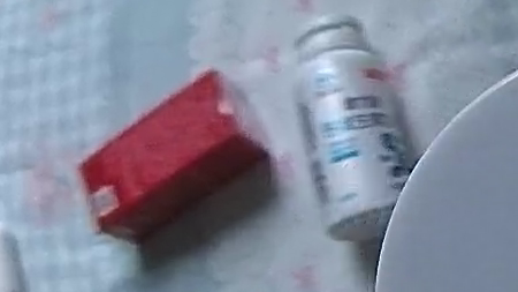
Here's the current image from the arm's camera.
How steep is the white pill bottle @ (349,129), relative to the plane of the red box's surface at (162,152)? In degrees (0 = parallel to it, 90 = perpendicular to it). 5°
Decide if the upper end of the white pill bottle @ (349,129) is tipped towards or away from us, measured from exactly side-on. Away
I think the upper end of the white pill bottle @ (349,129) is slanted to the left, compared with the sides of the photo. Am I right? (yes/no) Yes
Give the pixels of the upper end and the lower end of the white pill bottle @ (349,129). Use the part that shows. (331,16) and (372,240)
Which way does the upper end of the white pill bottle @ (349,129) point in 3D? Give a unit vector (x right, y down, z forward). [-0.12, -0.92, 0.38]
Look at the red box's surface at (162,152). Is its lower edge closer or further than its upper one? Closer
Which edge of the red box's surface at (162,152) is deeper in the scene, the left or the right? Left
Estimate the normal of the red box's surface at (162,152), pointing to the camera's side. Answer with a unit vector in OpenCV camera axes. [-0.39, -0.23, -0.89]
